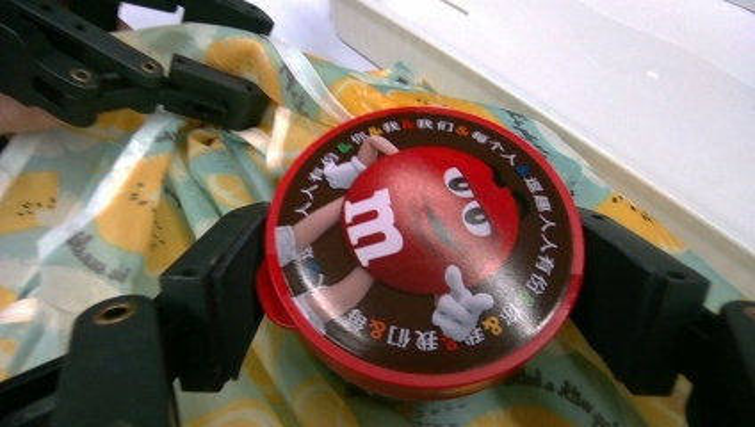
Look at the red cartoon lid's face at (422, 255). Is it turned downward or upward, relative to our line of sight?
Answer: up
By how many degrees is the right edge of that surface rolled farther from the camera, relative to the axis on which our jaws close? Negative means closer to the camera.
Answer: -5
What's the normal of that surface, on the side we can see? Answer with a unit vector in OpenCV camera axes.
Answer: [-0.08, -0.46, -0.88]
